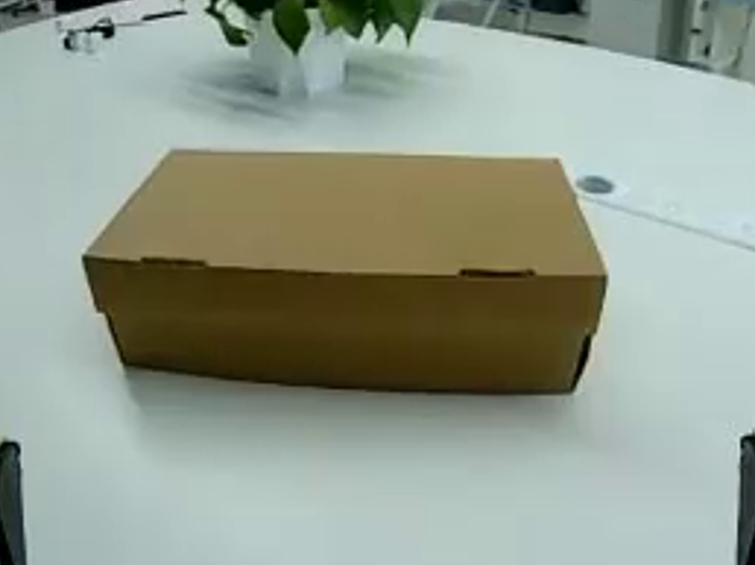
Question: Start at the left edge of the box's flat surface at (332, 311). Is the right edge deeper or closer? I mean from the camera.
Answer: closer

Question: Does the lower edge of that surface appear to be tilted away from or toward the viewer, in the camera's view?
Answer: away

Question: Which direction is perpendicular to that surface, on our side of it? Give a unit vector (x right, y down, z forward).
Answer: [-0.08, 0.61, -0.79]

